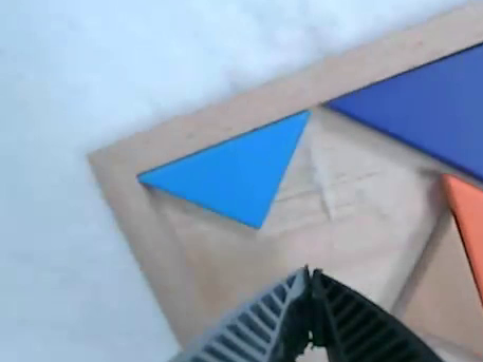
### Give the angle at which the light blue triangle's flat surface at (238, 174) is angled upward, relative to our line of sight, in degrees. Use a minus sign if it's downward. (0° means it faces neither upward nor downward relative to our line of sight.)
-7

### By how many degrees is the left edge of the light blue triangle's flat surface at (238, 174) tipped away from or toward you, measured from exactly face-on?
away from me by 11 degrees

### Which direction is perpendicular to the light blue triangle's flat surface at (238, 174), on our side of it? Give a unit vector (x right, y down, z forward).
[-0.18, 0.14, -0.97]

